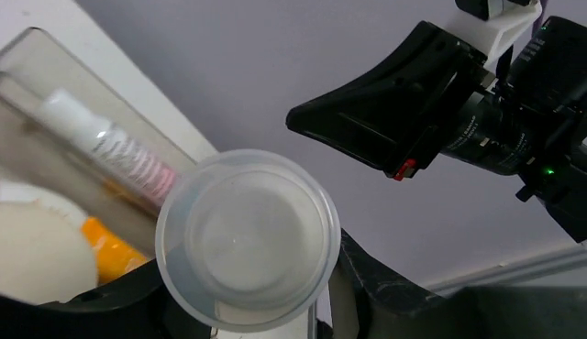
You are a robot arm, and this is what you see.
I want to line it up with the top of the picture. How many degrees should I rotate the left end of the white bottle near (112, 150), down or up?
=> turn it down by 35°
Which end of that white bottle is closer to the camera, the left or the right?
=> the left end
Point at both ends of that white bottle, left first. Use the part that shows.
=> (43, 101) and (171, 192)
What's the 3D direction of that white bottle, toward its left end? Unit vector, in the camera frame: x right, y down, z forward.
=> [-0.61, -0.59, -0.53]
